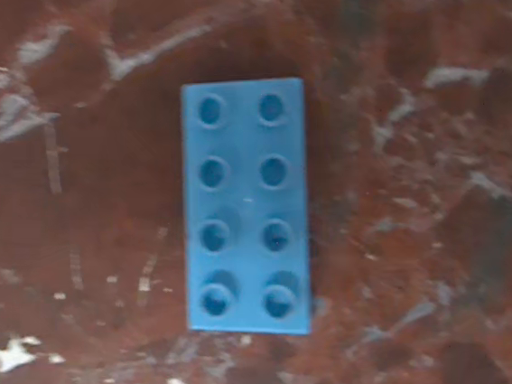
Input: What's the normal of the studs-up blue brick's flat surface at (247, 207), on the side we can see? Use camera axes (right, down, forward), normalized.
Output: x=-0.06, y=0.01, z=-1.00
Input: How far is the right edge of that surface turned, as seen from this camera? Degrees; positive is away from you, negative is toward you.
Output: -4
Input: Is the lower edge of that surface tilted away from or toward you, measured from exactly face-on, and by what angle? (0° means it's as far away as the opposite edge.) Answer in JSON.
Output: {"direction": "away", "degrees": 2}
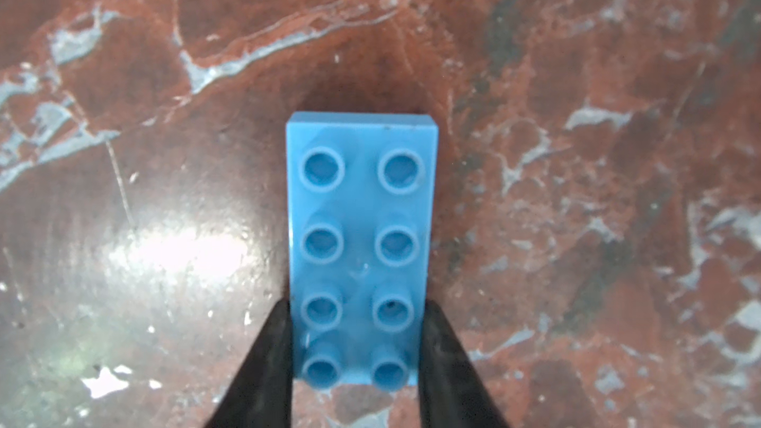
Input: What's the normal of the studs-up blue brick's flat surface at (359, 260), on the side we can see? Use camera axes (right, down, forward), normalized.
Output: x=0.02, y=0.45, z=-0.89
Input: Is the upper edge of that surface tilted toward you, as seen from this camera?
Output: yep
